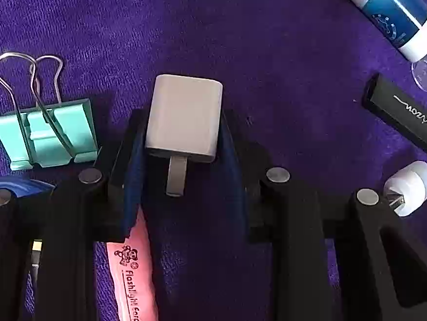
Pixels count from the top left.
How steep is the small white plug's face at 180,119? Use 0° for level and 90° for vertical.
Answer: 3 degrees
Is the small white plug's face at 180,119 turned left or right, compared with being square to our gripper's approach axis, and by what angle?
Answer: 5 degrees right
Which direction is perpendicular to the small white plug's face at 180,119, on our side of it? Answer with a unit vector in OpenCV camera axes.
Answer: [0.18, -0.05, -0.98]
